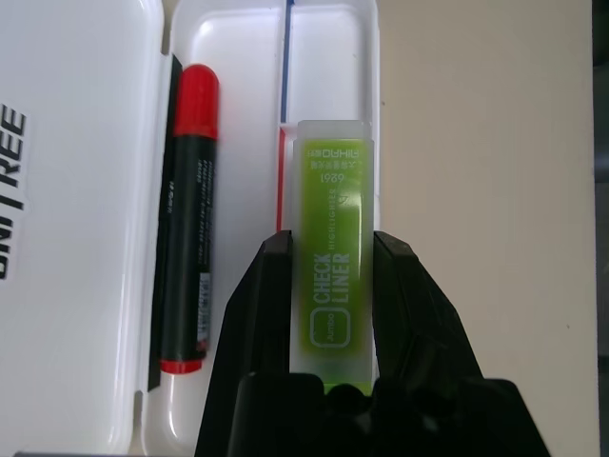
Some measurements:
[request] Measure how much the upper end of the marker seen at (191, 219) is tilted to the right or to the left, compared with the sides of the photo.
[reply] 4 degrees right
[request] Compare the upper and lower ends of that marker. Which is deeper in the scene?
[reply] upper
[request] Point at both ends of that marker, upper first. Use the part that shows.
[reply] (201, 65) and (182, 373)
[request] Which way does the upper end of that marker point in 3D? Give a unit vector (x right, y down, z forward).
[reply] (0.03, -0.99, 0.12)
